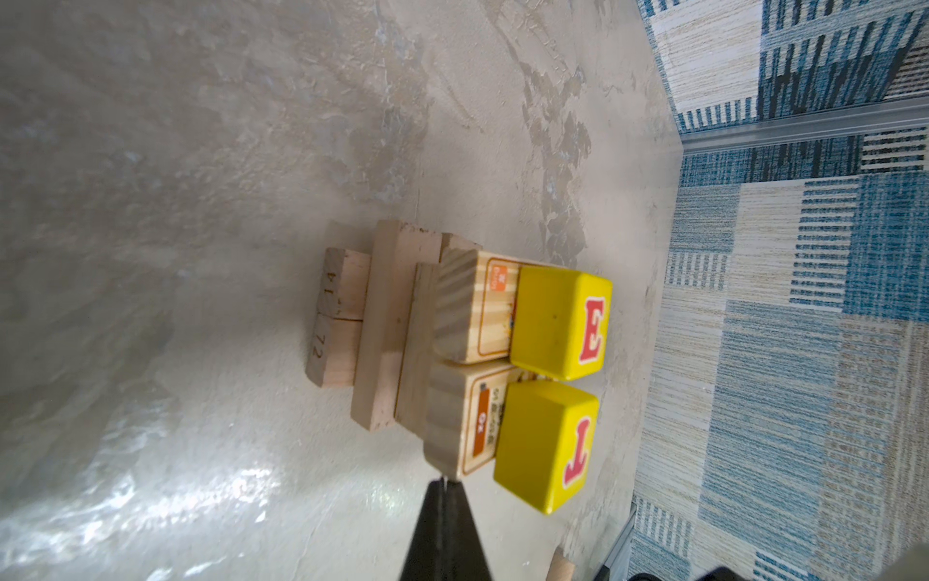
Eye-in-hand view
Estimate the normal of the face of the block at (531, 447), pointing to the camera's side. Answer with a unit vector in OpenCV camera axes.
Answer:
x=-0.53, y=-0.10, z=-0.84
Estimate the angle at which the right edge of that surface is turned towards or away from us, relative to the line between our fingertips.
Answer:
36 degrees towards.
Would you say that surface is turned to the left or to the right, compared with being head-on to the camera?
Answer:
Left.
